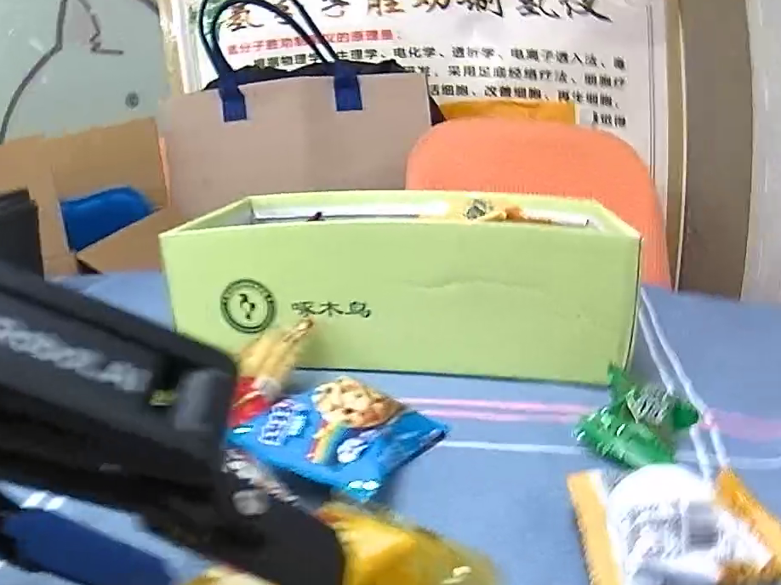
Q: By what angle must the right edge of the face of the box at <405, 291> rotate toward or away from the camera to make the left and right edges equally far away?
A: turn it 7 degrees away from the camera
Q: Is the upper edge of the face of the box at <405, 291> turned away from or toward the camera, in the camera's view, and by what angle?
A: 16 degrees toward
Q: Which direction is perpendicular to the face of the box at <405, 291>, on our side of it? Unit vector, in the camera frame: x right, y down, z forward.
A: (-0.14, 0.28, -0.95)
